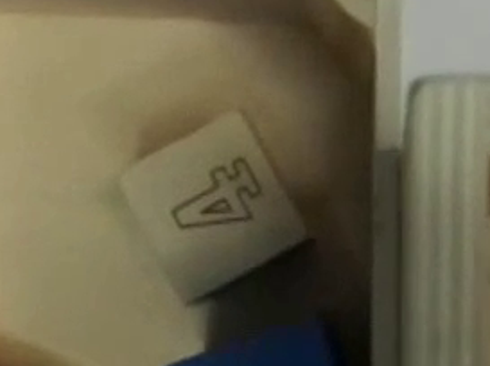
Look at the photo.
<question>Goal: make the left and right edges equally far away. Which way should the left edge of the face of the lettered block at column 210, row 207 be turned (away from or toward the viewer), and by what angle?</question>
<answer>turn it toward the viewer by 6 degrees</answer>
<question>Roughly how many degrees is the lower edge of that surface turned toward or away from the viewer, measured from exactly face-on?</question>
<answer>away by 4 degrees</answer>
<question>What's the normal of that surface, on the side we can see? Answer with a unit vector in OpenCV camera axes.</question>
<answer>[-0.08, 0.05, -1.00]</answer>
